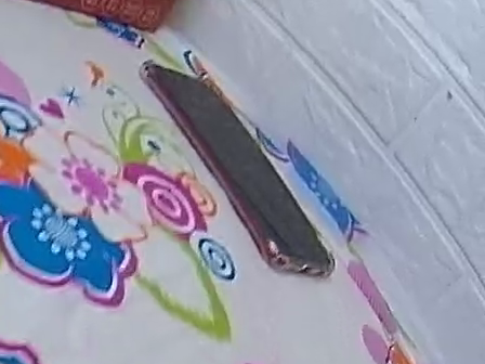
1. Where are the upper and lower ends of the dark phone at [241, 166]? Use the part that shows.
[156, 54] and [316, 284]
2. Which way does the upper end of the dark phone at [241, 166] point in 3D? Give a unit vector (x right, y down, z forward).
x=-0.53, y=-0.74, z=0.41
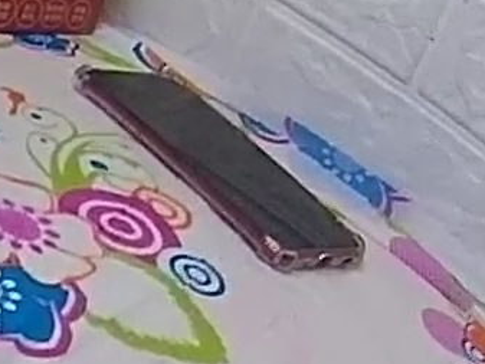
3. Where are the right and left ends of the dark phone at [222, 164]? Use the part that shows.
[346, 279] and [91, 58]
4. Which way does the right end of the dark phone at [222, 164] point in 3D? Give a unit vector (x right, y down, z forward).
x=0.67, y=0.56, z=-0.49
